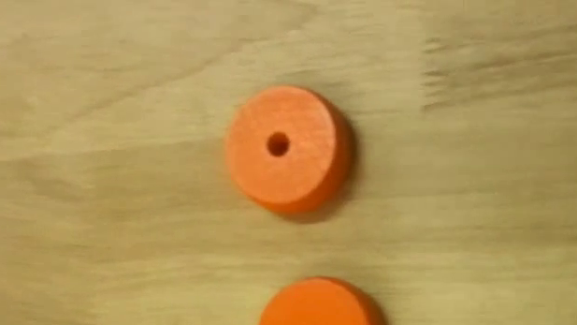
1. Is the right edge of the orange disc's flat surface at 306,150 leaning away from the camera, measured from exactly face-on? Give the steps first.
Normal (right, down, forward): x=-0.49, y=-0.27, z=-0.83
Result: no
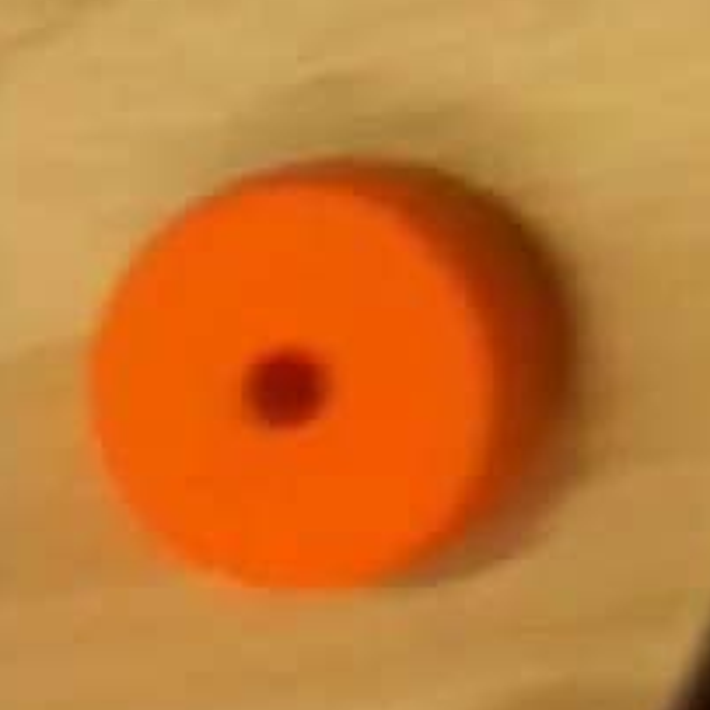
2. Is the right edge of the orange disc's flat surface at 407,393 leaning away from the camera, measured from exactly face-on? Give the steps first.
Normal (right, down, forward): x=-0.49, y=0.19, z=-0.85
Result: no
